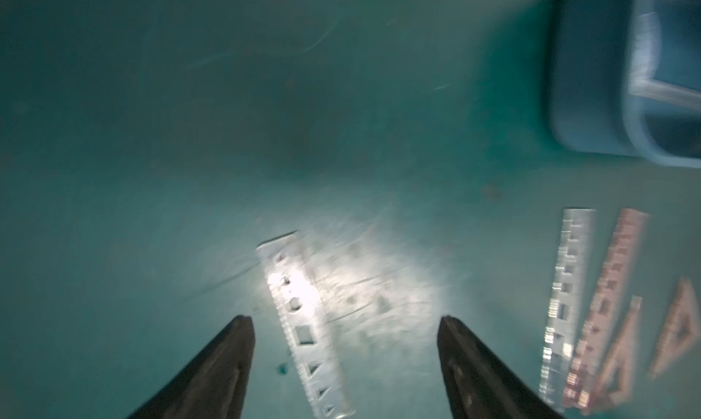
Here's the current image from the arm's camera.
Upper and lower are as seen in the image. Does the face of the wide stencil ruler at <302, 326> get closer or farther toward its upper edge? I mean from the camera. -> Closer.
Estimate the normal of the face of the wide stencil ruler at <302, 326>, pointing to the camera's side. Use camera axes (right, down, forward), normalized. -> x=0.21, y=0.18, z=-0.96
